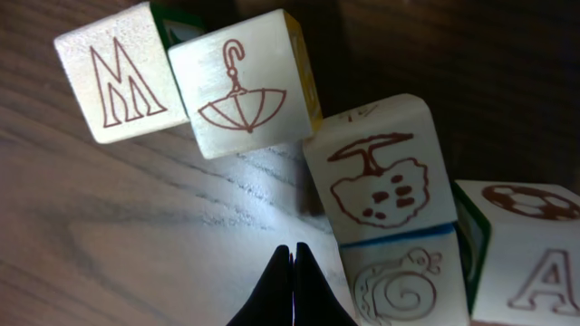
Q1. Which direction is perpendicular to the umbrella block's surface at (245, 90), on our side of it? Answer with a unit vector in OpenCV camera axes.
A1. (-0.17, 0.30, -0.94)

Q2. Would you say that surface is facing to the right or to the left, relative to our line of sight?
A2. left

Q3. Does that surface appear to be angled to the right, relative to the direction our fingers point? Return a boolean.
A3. false

